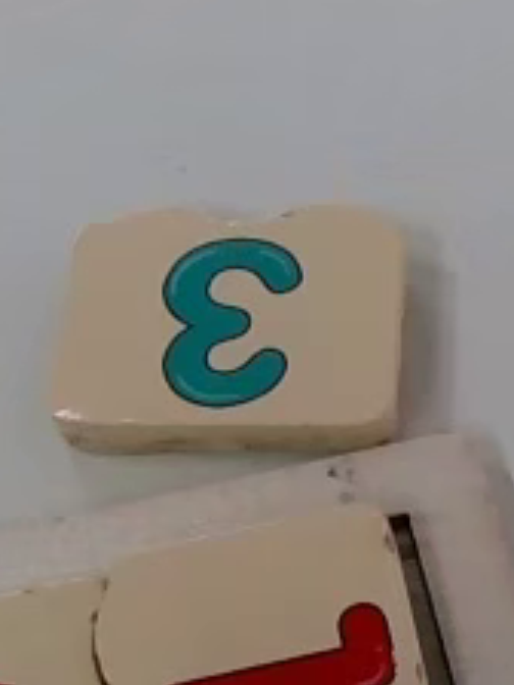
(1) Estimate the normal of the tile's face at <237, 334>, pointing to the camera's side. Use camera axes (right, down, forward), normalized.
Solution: [-0.17, -0.63, -0.75]
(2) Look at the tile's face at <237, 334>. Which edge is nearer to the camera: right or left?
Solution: right
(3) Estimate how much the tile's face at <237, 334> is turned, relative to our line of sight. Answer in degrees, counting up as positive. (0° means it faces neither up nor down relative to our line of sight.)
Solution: 40
